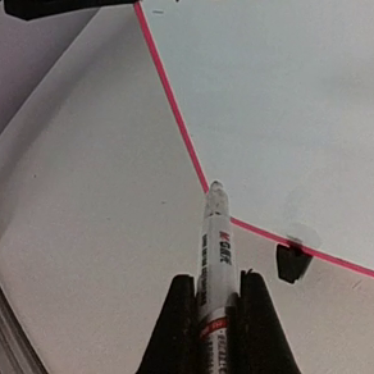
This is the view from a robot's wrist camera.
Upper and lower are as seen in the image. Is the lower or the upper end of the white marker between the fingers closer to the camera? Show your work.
Ends: upper (217, 182); lower (215, 373)
Axis, lower to upper (right, down, forward): [0.07, -0.46, 0.89]
Result: Lower
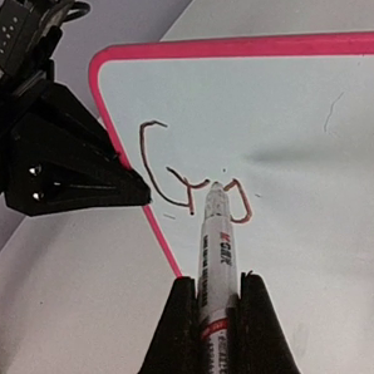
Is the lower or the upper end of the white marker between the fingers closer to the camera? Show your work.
Ends: upper (218, 182); lower (215, 373)
Axis, lower to upper (right, down, forward): [0.08, -0.35, 0.93]
Result: Lower
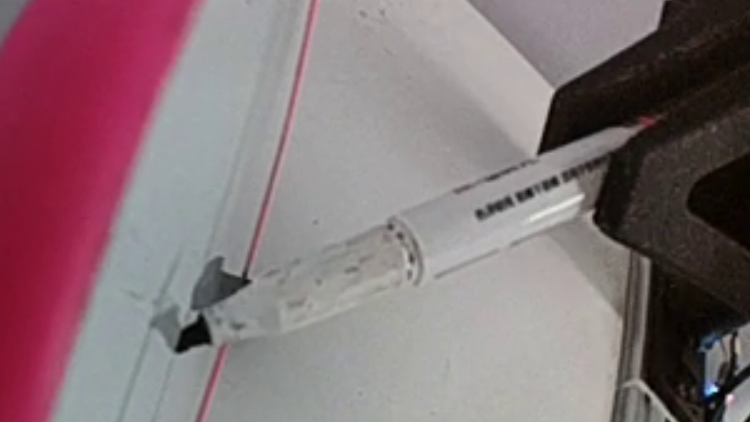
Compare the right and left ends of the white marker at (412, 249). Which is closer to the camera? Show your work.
Ends: left (176, 344); right (646, 147)
Axis, right to left (right, down, forward): [-0.87, 0.34, -0.36]
Result: Left
